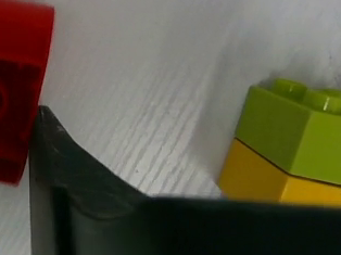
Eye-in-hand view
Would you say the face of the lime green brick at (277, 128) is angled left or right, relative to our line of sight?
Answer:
Left
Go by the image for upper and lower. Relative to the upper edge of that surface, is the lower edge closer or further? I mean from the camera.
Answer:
Closer
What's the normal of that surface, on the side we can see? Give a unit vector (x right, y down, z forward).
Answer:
[-0.86, -0.14, -0.48]
